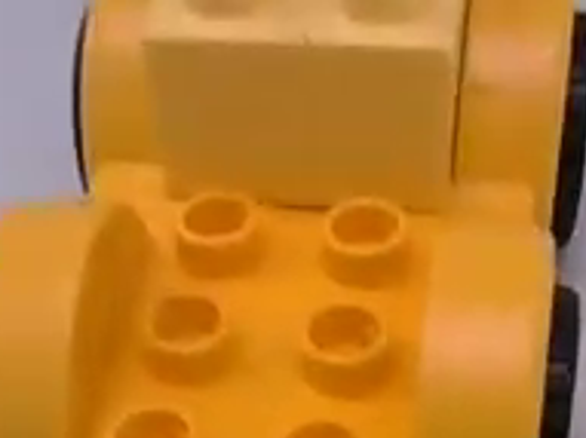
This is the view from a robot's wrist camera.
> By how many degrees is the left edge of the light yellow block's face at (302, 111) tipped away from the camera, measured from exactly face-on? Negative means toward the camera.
10
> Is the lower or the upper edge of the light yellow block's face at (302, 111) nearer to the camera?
the upper edge
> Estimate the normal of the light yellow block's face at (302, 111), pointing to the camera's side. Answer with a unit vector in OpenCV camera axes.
[-0.16, 0.55, -0.82]
